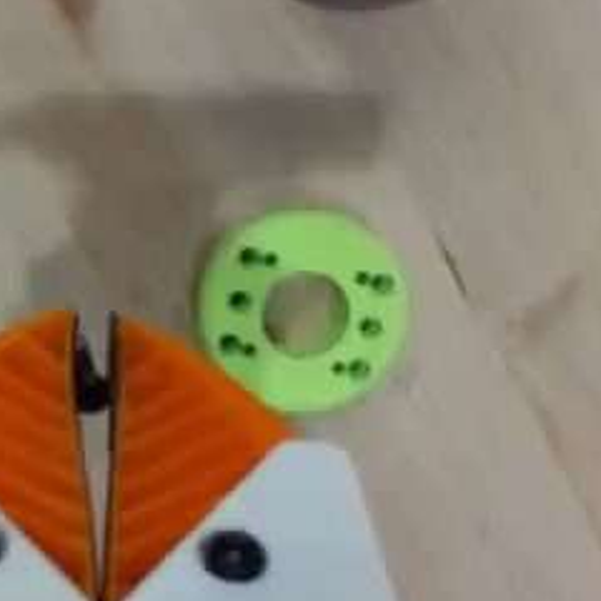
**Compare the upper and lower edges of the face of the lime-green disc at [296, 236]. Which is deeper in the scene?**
Lower.

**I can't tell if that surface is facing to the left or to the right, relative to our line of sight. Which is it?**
Right.

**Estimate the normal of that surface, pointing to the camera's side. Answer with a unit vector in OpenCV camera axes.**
(0.24, 0.23, -0.94)

